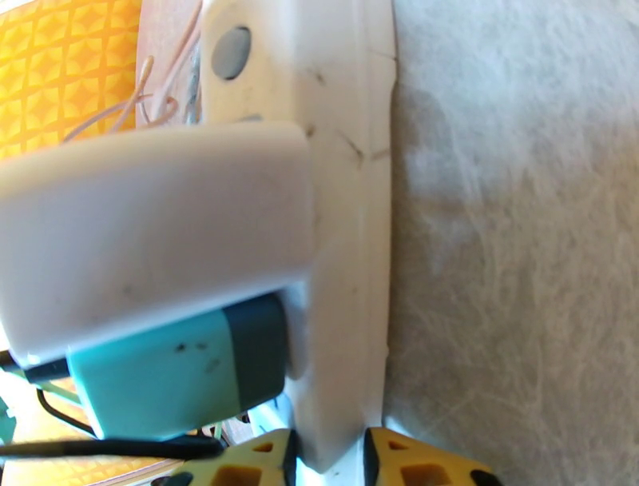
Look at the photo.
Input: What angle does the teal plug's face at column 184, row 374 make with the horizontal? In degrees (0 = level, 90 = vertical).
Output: 88°
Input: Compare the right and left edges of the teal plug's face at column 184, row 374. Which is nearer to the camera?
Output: the left edge
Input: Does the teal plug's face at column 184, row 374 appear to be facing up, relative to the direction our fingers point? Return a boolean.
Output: true
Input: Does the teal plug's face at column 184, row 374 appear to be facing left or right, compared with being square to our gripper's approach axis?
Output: right
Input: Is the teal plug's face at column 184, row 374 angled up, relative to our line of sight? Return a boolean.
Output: false
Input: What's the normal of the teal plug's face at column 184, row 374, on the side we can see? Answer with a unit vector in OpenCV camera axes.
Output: x=0.58, y=0.21, z=-0.79
